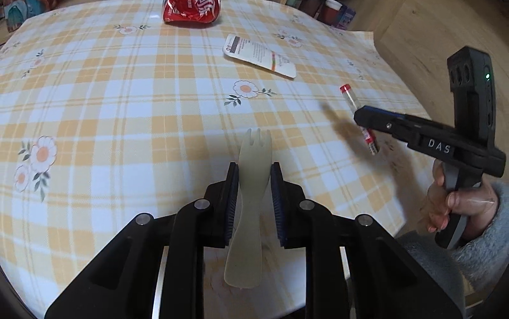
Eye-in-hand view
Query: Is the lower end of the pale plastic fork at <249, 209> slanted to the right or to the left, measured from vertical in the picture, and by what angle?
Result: to the left by 6°
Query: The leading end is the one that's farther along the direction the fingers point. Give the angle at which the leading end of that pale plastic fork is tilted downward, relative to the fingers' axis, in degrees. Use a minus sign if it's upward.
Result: -40
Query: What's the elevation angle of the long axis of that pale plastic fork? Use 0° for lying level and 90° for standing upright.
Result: 8°
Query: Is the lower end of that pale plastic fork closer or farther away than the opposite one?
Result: closer
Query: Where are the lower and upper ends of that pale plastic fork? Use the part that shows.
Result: <241, 288> and <257, 128>
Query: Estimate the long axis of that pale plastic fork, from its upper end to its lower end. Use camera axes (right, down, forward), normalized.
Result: x=-0.09, y=0.92, z=-0.38
